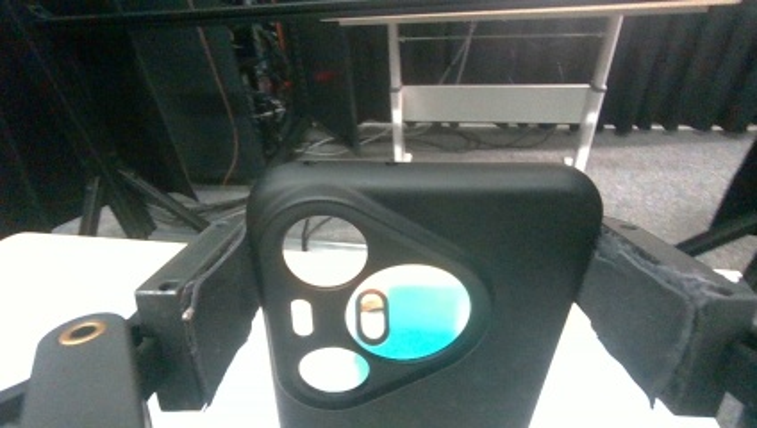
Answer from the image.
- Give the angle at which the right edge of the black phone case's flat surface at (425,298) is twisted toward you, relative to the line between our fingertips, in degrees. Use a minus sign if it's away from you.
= -2
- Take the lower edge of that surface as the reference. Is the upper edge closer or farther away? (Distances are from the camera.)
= closer
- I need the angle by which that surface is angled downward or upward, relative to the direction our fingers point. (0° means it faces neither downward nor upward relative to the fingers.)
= downward by 2°
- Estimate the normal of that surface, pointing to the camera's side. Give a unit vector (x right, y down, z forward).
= x=0.04, y=0.34, z=-0.94
